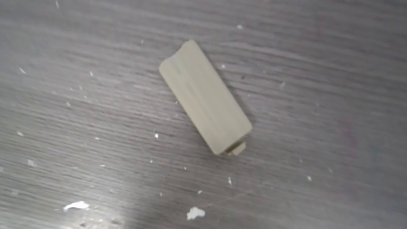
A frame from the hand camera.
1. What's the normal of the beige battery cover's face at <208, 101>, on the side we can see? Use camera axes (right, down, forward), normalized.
[0.02, -0.25, -0.97]
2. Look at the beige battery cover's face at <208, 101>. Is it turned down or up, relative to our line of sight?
up
